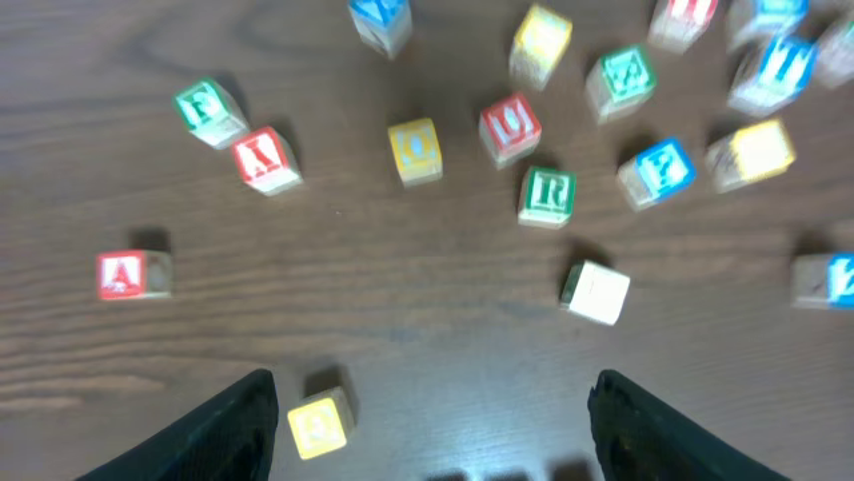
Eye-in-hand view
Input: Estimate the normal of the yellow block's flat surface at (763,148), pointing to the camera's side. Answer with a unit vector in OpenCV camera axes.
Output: [-0.09, -0.05, -0.99]
